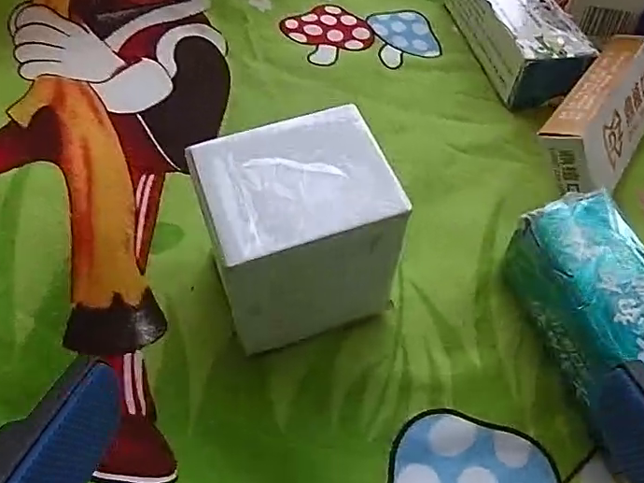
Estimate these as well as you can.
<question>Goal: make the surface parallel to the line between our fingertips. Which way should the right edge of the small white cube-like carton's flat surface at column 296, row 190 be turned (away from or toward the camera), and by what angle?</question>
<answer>Turn it toward the camera by 4 degrees.</answer>
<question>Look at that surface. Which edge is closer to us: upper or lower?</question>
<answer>The lower edge.</answer>
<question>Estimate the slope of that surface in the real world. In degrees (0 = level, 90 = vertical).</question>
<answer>2 degrees.</answer>
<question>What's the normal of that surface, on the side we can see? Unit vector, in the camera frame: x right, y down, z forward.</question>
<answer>[0.03, -0.54, -0.84]</answer>
